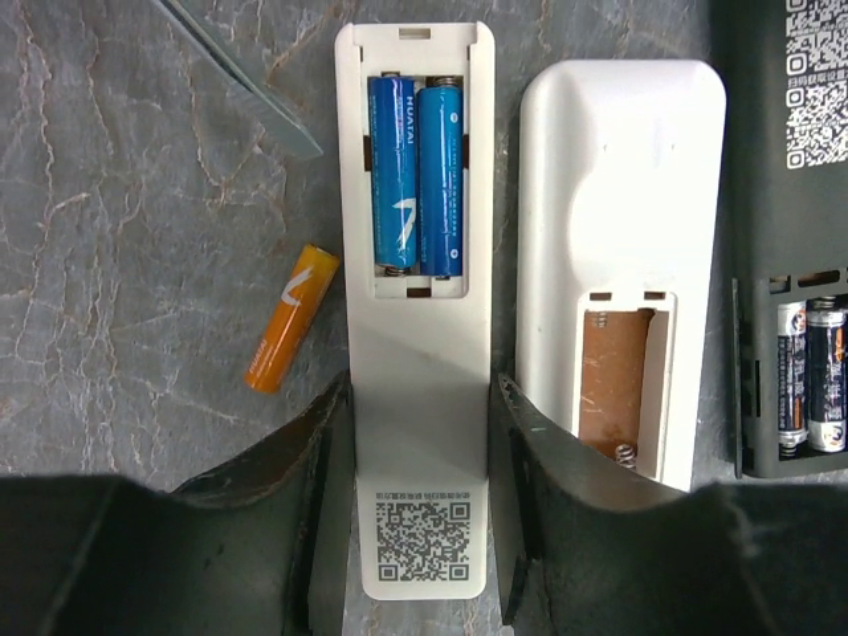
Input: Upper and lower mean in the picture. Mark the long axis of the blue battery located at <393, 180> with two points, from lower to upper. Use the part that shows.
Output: <396, 275> and <390, 77>
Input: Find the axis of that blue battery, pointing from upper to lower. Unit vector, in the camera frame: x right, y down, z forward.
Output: x=0.02, y=0.98, z=0.18
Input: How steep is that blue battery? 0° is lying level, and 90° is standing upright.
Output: 1°
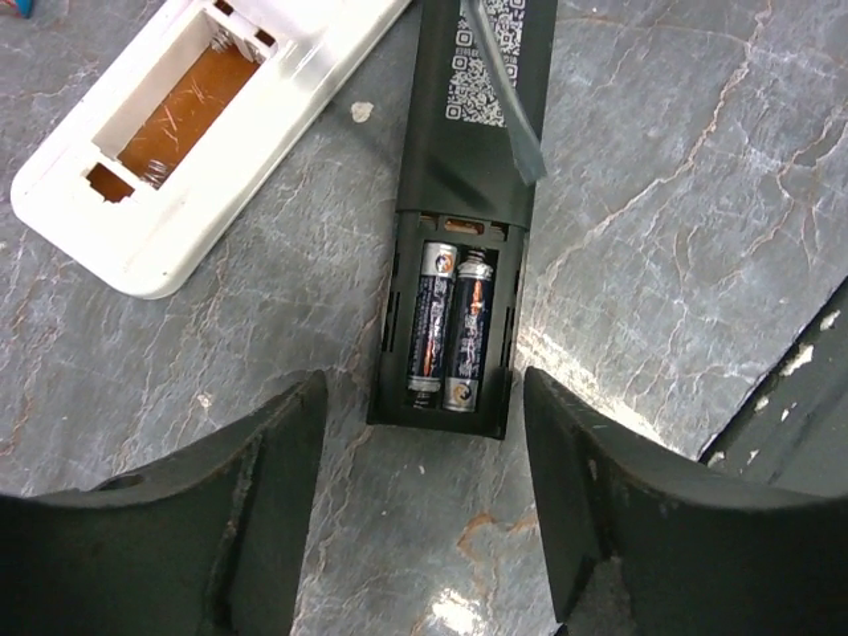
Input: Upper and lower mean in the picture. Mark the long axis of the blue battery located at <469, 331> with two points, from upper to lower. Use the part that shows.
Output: <478, 252> and <460, 411>
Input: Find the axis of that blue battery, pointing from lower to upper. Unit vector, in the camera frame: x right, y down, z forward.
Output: x=0.13, y=-0.99, z=0.12
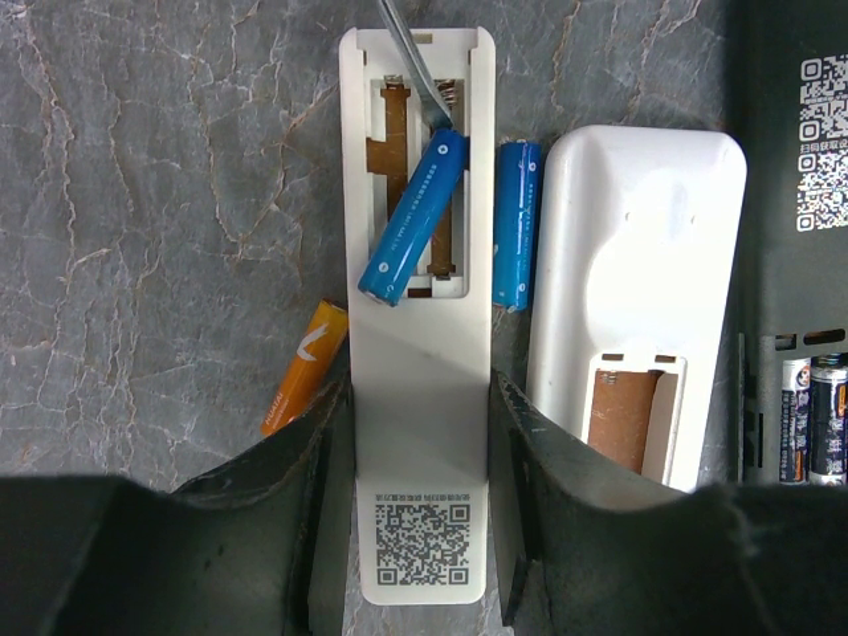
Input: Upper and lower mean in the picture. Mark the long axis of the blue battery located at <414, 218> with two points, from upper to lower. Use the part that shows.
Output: <454, 131> and <377, 300>
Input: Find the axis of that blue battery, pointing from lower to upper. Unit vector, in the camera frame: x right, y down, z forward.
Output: x=0.41, y=-0.91, z=-0.01
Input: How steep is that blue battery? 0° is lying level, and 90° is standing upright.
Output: 11°
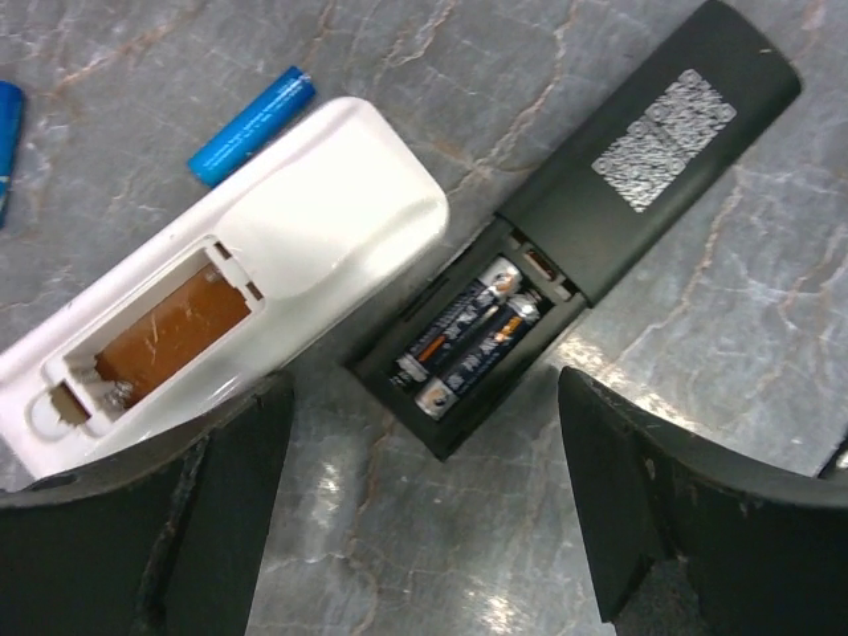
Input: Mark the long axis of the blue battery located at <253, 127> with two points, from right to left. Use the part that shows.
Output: <308, 75> and <198, 179>
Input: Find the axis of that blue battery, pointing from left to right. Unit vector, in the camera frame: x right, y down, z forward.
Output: x=0.63, y=-0.75, z=0.21
